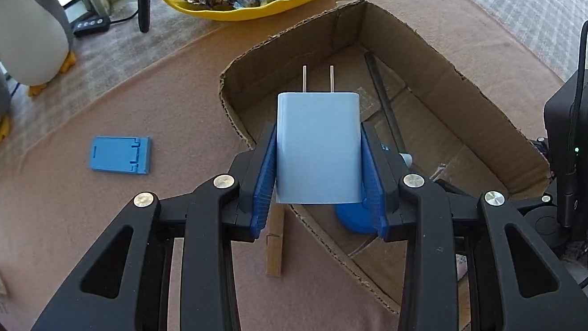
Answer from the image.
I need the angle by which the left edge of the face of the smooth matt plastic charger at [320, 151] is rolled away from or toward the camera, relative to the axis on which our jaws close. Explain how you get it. Normal (right, down, forward): x=-0.08, y=-0.01, z=-1.00
Line between the fingertips: x=1.00, y=0.02, z=-0.07
Result: 0 degrees
